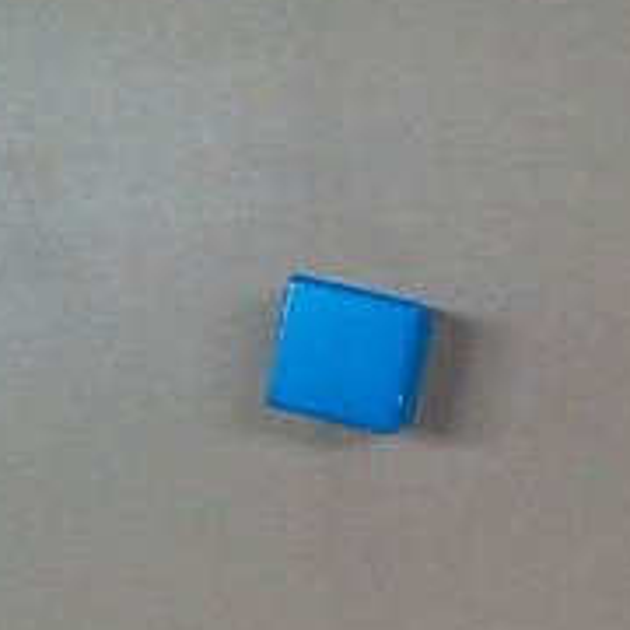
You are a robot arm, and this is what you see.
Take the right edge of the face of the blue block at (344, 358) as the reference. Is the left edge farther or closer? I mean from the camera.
Farther.
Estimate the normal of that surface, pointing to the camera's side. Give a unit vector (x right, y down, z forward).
(-0.22, -0.01, -0.97)
